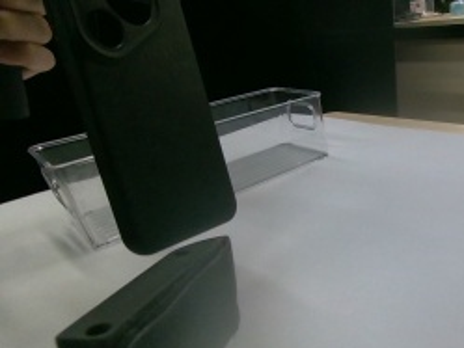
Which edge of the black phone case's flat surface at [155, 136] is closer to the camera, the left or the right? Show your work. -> Normal (right, down, forward): [0.60, -0.02, -0.80]
Result: Left
